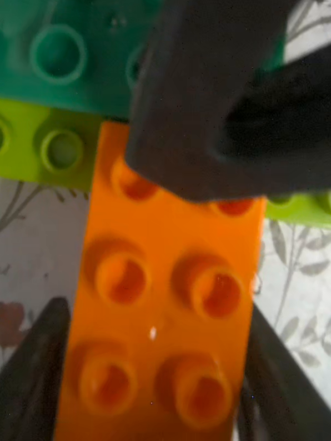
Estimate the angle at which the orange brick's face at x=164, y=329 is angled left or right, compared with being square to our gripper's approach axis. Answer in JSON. {"direction": "right", "degrees": 1}
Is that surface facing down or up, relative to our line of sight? Down
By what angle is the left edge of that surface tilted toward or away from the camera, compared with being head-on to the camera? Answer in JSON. {"direction": "toward", "degrees": 2}
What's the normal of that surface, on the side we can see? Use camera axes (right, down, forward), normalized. (0.03, 0.21, -0.98)
